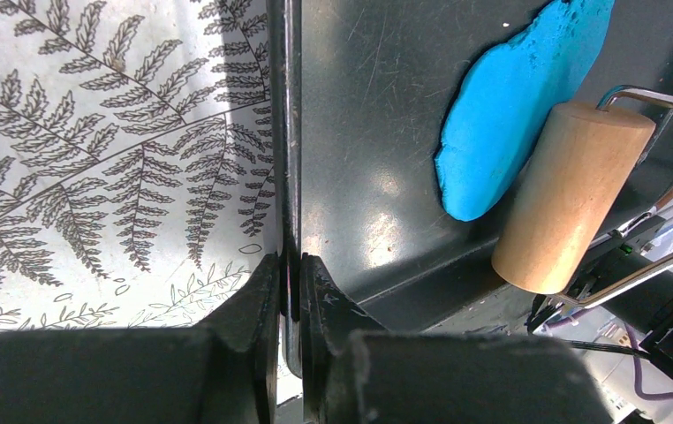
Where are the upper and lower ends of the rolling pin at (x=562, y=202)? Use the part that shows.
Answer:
(x=604, y=105) and (x=525, y=289)
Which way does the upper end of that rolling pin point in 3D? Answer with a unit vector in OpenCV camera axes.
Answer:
(0.07, -0.86, -0.50)
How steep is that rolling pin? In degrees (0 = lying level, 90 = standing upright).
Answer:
5 degrees.
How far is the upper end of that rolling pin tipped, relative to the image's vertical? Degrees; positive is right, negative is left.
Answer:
23
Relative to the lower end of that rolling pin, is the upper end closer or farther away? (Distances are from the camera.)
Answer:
Closer.
